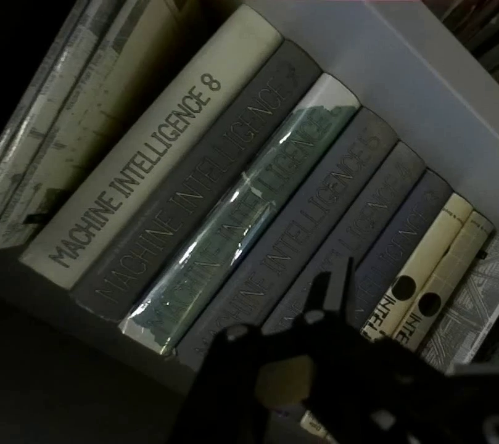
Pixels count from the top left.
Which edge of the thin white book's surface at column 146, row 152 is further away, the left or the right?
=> Left
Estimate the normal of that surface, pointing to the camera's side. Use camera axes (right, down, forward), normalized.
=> x=-0.07, y=0.05, z=-1.00
